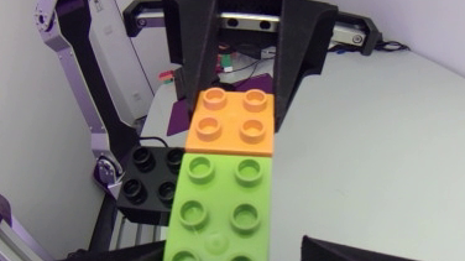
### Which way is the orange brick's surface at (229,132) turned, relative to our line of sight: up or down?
Up.

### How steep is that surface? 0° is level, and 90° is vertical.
29°.

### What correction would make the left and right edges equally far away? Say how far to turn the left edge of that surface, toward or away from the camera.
Turn it 3° toward the camera.

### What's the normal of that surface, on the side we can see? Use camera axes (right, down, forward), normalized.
(-0.03, -0.57, -0.82)

